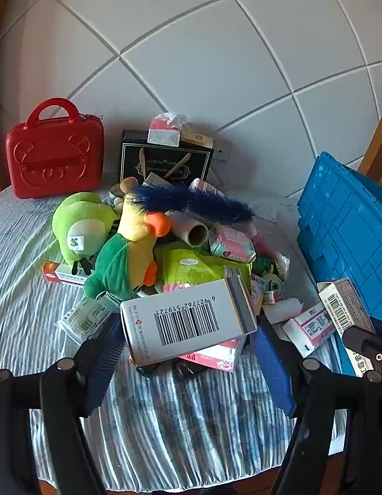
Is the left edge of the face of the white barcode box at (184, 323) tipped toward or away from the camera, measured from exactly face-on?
Toward
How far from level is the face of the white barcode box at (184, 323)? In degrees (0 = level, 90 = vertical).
21 deg
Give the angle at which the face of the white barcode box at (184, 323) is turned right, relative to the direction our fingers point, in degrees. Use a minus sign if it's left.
11
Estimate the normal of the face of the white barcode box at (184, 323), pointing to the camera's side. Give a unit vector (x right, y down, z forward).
[0.19, -0.41, -0.89]
